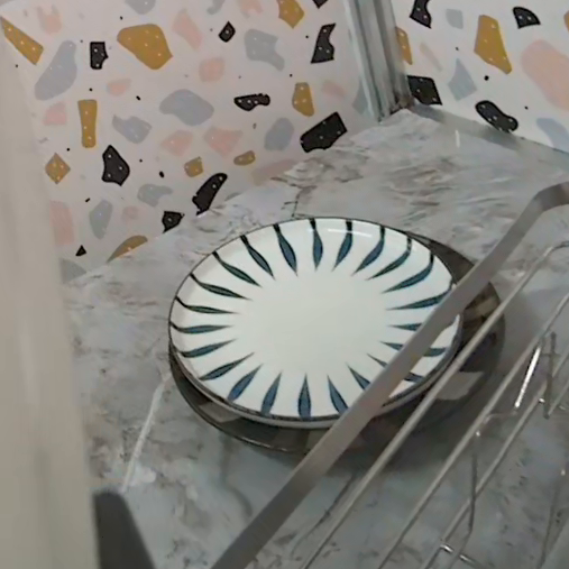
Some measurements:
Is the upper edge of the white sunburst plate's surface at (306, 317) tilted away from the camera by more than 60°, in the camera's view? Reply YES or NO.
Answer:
NO
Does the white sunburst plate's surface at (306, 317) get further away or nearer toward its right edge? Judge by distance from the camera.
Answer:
nearer
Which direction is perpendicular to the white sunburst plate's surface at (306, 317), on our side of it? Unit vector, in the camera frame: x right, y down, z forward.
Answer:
[-0.17, -0.78, -0.60]
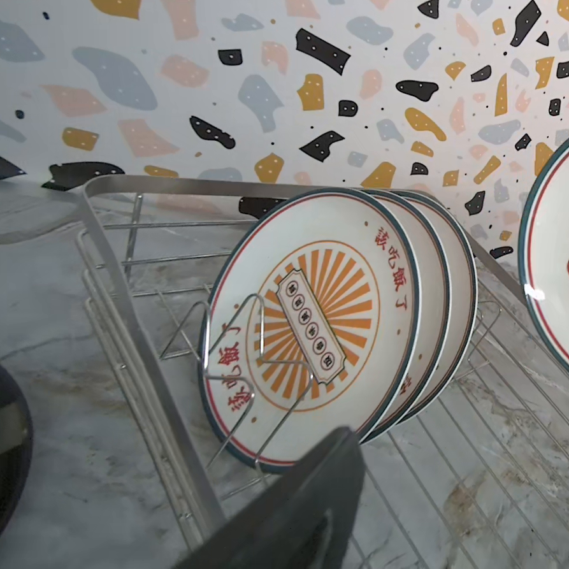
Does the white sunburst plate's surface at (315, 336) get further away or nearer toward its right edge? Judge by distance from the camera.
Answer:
nearer
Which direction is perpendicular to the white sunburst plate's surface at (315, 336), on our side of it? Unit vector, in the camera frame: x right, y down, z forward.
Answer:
[-0.72, -0.17, -0.67]
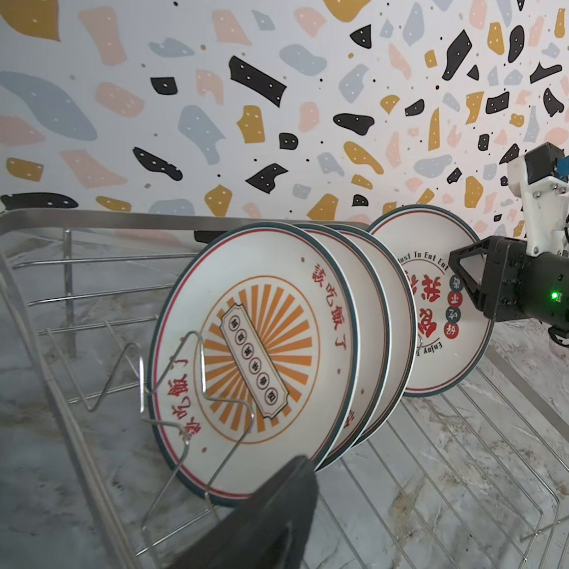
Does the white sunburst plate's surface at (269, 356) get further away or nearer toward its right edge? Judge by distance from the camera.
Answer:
nearer
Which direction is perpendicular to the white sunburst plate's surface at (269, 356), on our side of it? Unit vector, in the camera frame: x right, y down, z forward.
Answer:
[-0.70, -0.16, -0.69]
